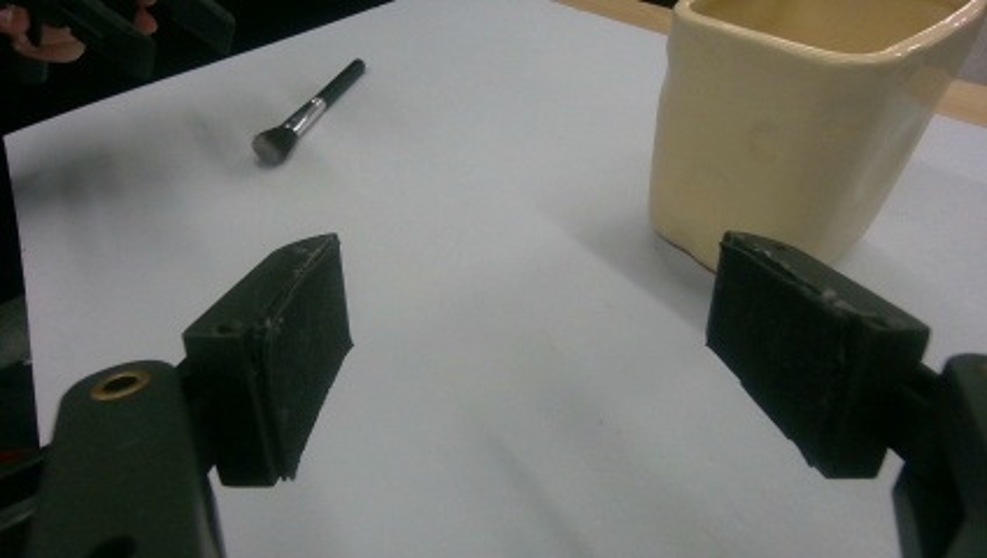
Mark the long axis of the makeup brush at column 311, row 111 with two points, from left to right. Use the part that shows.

column 260, row 160 and column 362, row 61

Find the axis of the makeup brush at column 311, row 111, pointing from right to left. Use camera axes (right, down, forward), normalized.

(-0.22, 0.69, -0.69)

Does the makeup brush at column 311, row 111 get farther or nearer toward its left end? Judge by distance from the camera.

nearer

